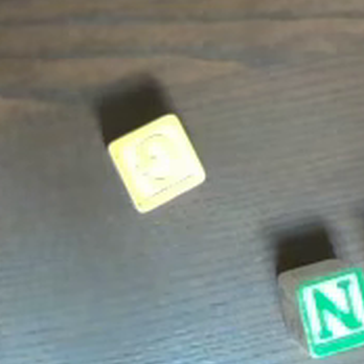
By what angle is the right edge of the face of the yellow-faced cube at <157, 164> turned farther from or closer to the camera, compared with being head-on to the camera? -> 6 degrees farther
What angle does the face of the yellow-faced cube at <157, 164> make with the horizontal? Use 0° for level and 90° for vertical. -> 1 degree
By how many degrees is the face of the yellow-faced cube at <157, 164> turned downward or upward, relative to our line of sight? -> 0 degrees
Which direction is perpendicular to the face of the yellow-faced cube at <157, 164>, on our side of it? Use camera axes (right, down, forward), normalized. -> [0.13, 0.02, -0.99]
